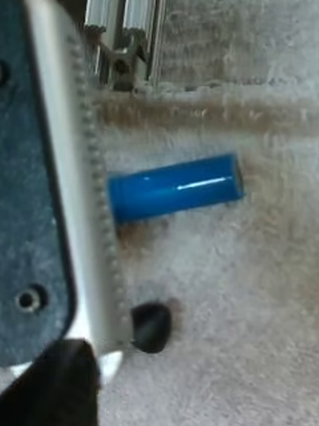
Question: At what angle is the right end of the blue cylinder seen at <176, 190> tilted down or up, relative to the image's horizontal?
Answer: up by 12 deg

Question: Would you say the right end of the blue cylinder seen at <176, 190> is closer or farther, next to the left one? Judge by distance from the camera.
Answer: closer

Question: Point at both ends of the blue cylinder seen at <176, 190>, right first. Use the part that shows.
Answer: <241, 177> and <111, 203>

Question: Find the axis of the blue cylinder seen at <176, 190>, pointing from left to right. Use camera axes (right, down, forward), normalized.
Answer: x=0.93, y=-0.19, z=-0.31

